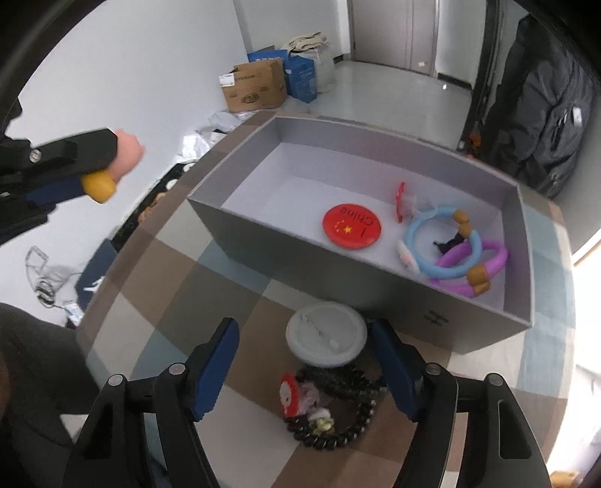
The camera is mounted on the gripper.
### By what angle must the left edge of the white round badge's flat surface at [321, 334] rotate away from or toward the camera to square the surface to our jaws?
Turn it toward the camera by 7 degrees.

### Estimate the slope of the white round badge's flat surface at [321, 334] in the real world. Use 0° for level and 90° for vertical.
23 degrees.

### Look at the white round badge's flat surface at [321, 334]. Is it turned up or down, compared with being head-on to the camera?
Up.

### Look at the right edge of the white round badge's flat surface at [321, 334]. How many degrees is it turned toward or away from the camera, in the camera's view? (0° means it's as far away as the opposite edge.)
Toward by 5 degrees.

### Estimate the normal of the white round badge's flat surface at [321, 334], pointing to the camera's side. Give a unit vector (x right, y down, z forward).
[-0.13, -0.83, -0.54]

